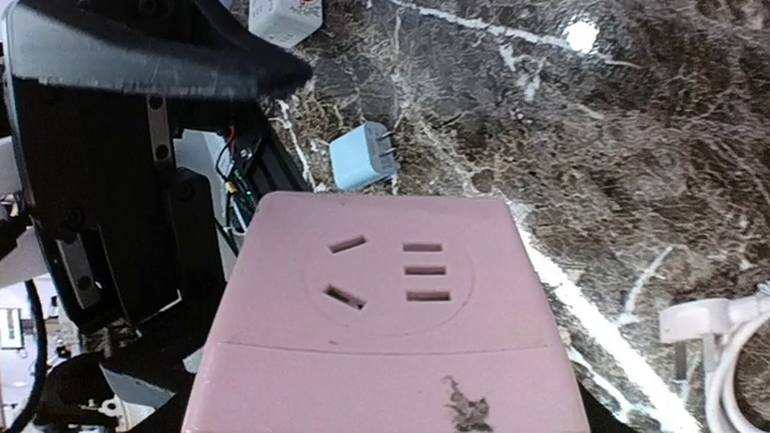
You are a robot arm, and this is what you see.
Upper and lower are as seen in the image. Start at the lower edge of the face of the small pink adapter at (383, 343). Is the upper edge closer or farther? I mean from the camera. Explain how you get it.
Normal (right, down, forward): [0.04, -0.79, -0.61]
Result: Farther.
